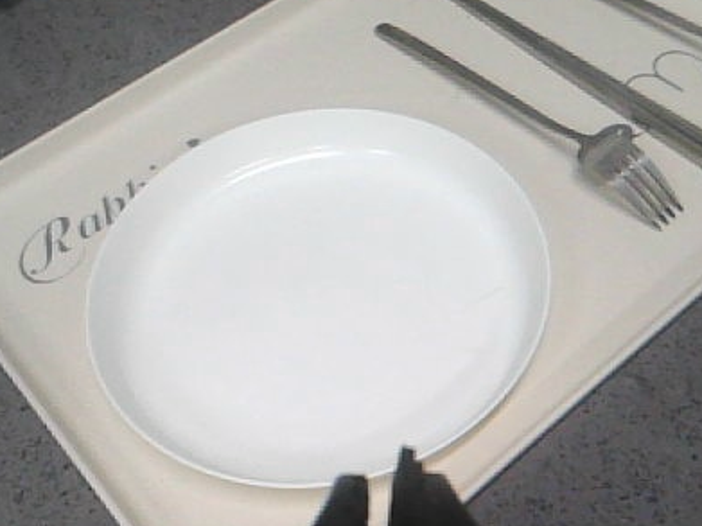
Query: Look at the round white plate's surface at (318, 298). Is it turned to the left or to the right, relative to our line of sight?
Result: Left
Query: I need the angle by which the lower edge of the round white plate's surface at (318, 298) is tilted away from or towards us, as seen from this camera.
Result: Towards by 35°
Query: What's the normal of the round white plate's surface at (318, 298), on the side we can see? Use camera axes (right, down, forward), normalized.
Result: x=-0.12, y=-0.60, z=-0.79
